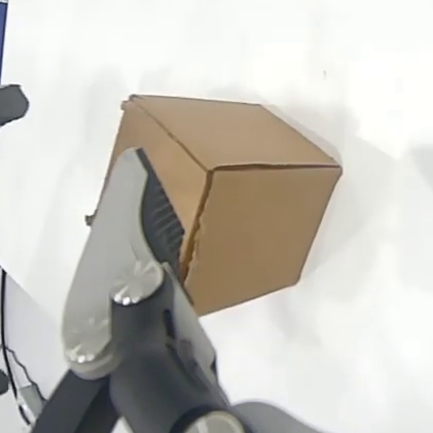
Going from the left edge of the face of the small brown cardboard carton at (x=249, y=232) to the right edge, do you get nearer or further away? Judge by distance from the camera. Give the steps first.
Normal (right, down, forward): x=0.51, y=0.55, z=-0.66
Result: further away

